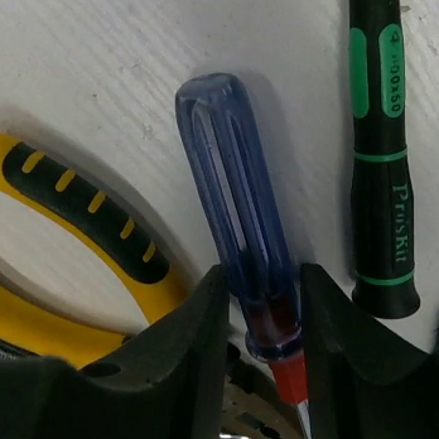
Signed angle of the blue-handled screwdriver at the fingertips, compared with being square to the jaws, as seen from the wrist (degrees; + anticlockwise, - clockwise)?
13
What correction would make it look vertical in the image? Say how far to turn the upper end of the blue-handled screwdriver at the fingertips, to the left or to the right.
turn it right by 15 degrees
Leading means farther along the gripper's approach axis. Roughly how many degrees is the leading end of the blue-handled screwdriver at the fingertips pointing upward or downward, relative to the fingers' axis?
up by 65 degrees
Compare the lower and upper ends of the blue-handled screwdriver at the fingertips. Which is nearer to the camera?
upper
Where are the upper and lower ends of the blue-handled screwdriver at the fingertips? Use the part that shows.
<205, 75> and <296, 415>
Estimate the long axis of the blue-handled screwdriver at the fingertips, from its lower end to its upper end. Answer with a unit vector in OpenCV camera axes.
x=-0.26, y=-0.88, z=-0.40
